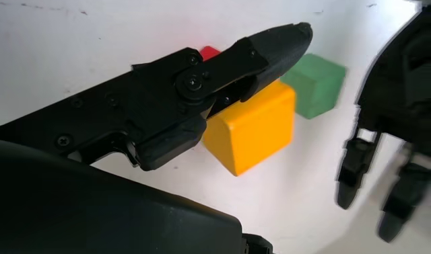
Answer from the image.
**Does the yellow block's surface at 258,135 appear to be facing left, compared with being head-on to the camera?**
Nope

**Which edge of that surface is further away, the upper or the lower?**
The lower edge

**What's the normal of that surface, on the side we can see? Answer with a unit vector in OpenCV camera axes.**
[0.50, 0.50, -0.71]

